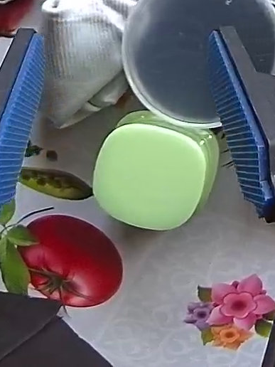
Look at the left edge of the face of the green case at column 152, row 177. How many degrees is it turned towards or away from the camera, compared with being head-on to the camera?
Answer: away by 11°
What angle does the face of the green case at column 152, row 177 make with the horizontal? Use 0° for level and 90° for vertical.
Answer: 1°
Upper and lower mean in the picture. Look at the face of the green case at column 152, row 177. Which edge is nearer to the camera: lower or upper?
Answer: upper
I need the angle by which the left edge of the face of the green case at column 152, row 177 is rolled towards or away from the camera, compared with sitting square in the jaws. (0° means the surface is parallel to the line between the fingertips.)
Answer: away by 15°
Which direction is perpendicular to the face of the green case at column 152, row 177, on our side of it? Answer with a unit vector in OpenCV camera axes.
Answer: (-0.22, 0.21, -0.95)
